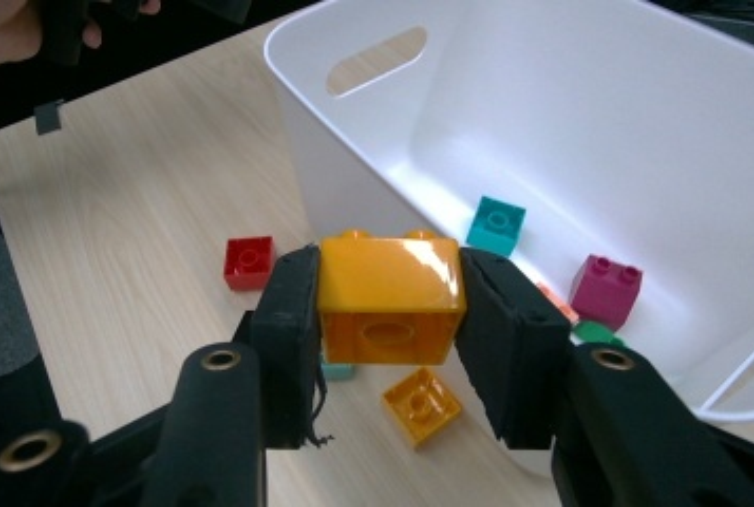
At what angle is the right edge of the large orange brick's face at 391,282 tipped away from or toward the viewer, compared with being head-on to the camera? 4 degrees away.
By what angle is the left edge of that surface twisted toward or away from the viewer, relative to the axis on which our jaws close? 1 degree away.
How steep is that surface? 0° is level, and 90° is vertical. 3 degrees.
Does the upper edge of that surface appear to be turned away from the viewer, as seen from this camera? Yes.
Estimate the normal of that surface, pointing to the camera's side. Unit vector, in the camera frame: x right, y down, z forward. (0.04, -0.58, -0.81)
